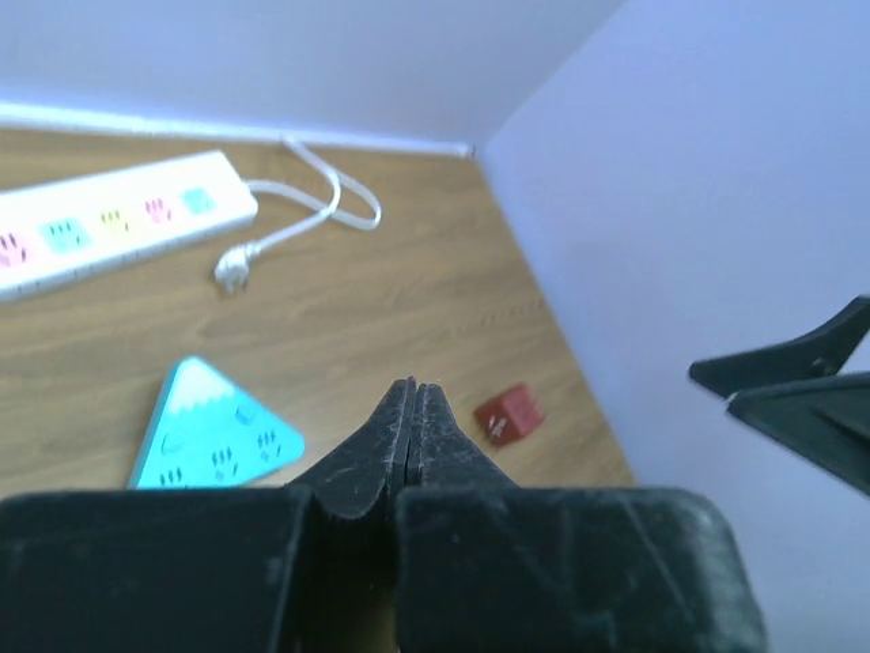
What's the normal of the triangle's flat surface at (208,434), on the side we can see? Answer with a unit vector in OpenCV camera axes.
x=0.66, y=-0.25, z=-0.71

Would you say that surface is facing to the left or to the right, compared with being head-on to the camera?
to the right

